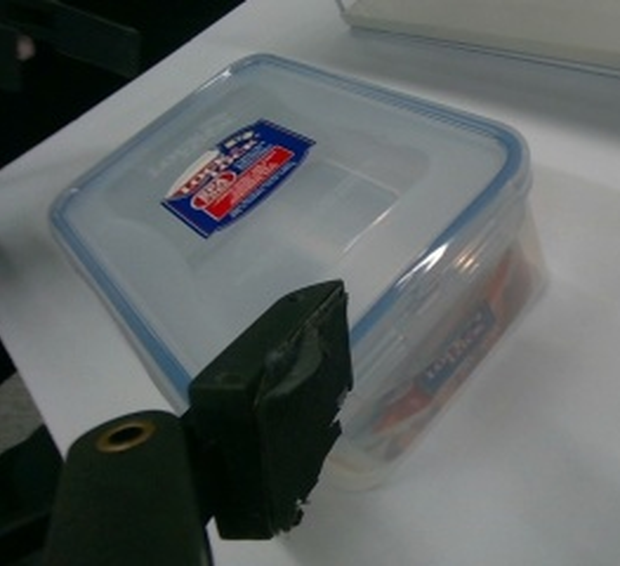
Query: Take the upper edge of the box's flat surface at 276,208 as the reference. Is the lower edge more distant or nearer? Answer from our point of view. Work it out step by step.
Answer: Normal (right, down, forward): x=-0.53, y=-0.52, z=-0.67
Result: Nearer
